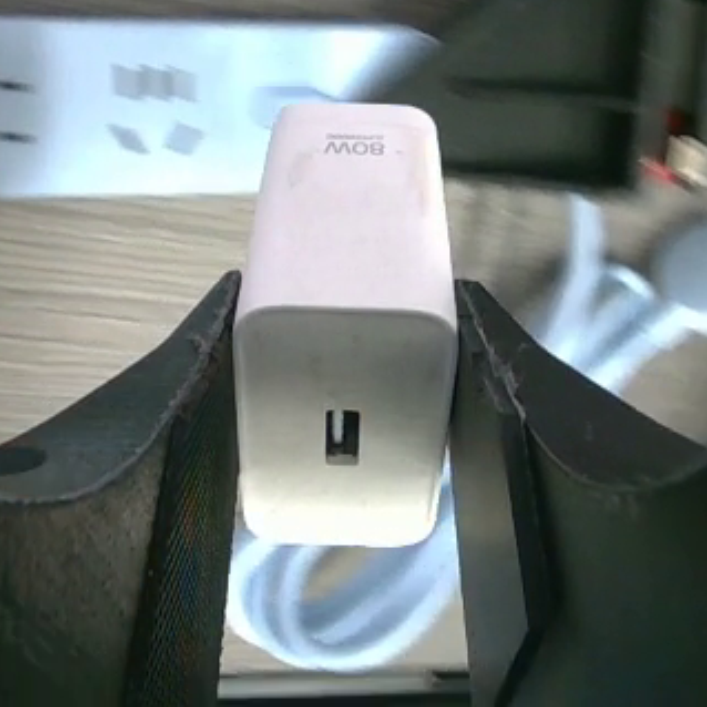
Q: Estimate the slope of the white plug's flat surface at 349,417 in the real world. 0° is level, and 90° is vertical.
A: 25 deg
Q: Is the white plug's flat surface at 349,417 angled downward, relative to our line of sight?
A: Yes
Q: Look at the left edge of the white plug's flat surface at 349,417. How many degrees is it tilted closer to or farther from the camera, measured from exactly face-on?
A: 4 deg farther from the camera
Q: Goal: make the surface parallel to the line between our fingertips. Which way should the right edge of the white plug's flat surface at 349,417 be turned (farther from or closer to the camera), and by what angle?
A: Turn it 2 deg farther from the camera
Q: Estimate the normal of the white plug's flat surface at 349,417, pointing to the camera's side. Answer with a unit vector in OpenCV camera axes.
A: [-0.05, 0.67, -0.74]
